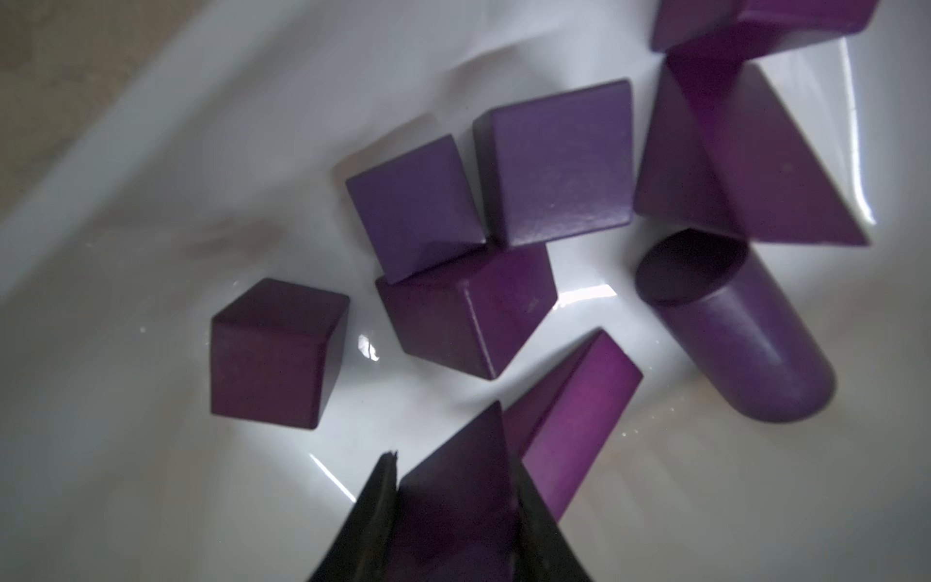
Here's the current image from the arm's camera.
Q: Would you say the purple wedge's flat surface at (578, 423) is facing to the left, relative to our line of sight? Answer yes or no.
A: No.
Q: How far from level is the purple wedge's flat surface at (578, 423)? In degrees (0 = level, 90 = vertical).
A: 22°.
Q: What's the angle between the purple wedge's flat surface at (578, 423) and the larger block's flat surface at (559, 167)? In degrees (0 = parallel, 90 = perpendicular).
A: 23°.
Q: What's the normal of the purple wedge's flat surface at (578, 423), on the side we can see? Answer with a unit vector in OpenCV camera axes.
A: (0.30, 0.03, -0.95)
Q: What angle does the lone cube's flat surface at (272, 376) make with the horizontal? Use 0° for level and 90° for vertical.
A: 2°.
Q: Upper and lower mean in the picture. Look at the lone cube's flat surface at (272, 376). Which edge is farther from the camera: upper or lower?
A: Lower.
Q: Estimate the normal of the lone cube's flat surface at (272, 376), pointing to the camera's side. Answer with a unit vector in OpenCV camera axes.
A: (0.11, 0.37, -0.92)
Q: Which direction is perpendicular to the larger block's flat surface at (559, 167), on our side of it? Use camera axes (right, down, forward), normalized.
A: (0.07, 0.36, -0.93)
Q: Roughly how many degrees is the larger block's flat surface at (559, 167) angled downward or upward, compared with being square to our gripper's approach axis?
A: Up by 7°.
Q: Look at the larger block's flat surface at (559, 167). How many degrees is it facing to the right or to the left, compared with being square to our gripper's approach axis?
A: Right by 1°.
